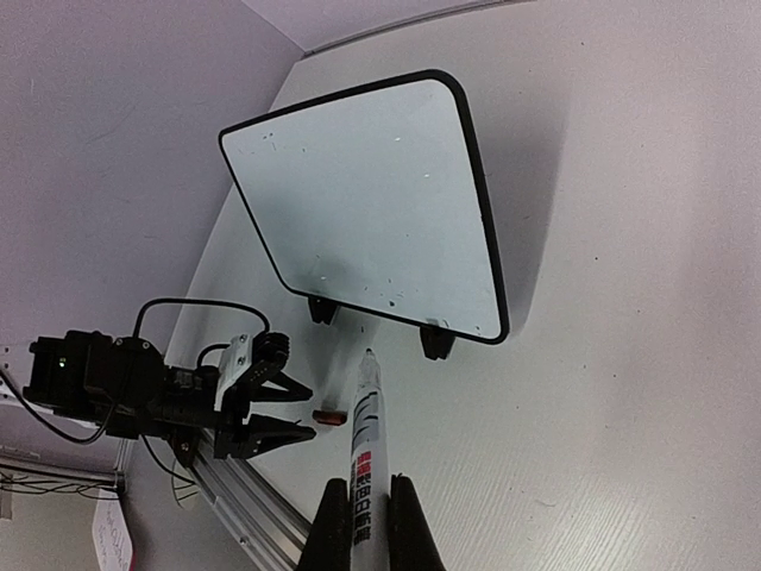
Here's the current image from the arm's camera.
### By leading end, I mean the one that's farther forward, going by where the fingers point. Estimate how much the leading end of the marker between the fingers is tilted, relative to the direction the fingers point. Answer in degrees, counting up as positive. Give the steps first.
Ends: upper (369, 350); lower (369, 570)
Axis, lower to upper (right, down, forward): [-0.02, -0.32, 0.95]
Fingers: [-0.02, -0.44, 0.90]
Result: -8

